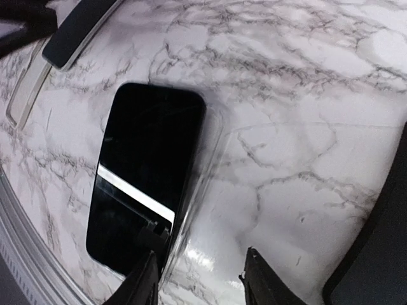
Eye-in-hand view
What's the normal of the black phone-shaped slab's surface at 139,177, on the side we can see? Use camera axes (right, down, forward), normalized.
(-0.25, -0.13, -0.96)
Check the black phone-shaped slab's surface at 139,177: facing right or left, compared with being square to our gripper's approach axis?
Left
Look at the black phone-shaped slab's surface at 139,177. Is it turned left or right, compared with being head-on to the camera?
Left
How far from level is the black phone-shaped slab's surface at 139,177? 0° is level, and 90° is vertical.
2°
